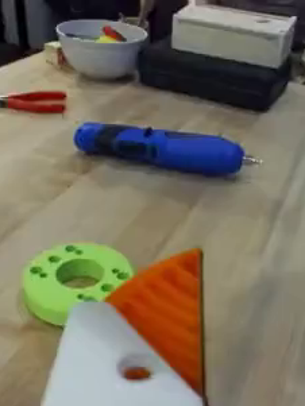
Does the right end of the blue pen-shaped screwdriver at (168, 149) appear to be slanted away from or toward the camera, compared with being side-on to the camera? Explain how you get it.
Ends: right (259, 164); left (75, 134)
Axis, left to right (right, down, forward): x=0.96, y=0.17, z=-0.24
Result: toward
